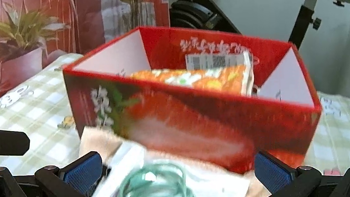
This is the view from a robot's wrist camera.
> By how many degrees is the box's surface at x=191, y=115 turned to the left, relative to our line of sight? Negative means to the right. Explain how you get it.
Normal (right, down, forward): (-0.33, 0.46, -0.82)
Result: 19
